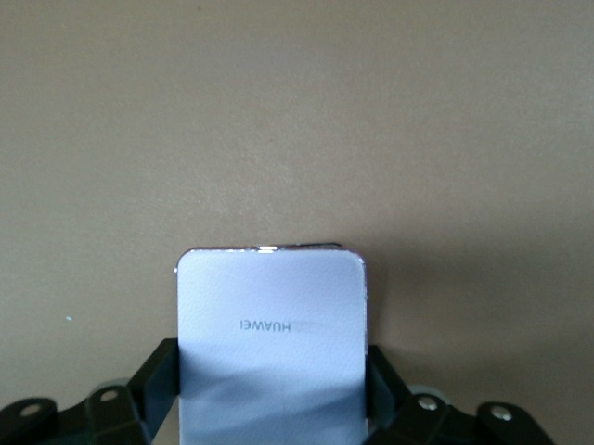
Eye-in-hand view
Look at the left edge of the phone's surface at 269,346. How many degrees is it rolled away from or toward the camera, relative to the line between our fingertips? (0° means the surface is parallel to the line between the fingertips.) 7 deg away from the camera.
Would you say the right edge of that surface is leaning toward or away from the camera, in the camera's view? Toward the camera.
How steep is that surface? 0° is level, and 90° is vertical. 1 deg.
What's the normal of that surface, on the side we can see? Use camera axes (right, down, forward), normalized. [-0.12, -0.03, -0.99]
